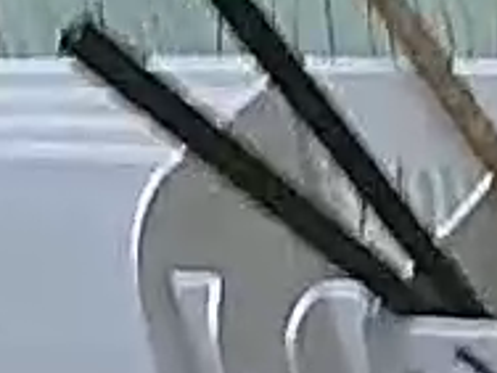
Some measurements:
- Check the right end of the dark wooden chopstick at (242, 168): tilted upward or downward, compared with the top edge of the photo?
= down
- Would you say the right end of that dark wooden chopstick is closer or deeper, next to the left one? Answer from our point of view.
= deeper
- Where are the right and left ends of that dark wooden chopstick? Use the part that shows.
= (417, 310) and (67, 27)
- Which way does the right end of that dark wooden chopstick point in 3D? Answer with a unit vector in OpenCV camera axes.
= [0.72, 0.58, 0.38]
